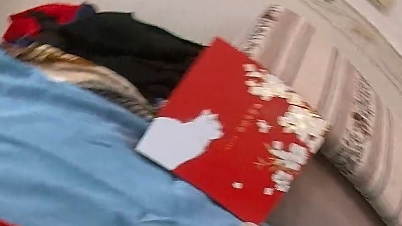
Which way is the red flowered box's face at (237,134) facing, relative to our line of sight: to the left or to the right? right
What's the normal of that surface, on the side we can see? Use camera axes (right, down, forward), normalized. x=0.14, y=-0.09, z=-0.99
